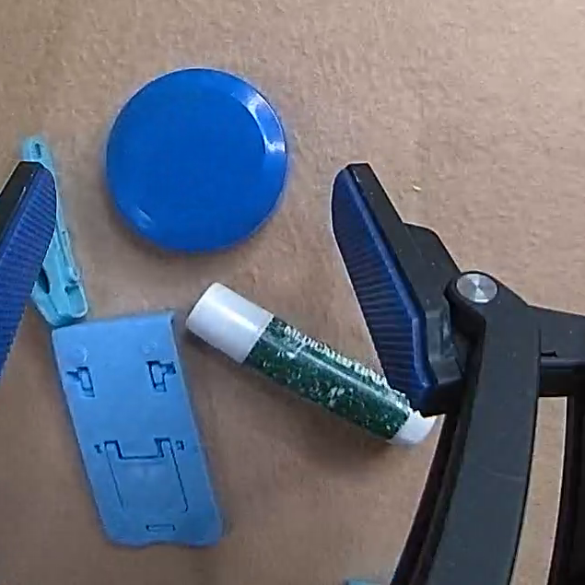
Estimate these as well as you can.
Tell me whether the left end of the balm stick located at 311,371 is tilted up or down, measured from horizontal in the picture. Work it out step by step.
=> Ends: left 198,299; right 428,434
Result: up
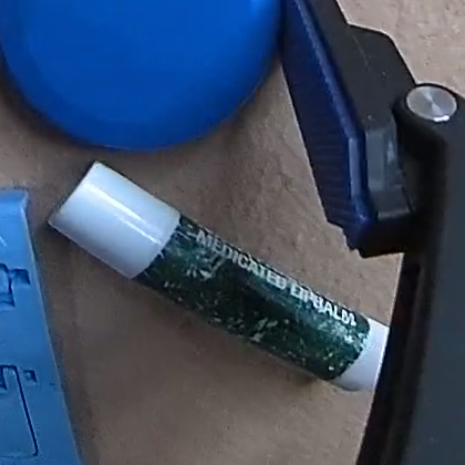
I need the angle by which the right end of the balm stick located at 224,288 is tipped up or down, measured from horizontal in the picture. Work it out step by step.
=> Ends: right 387,367; left 69,191
Result: 29° down
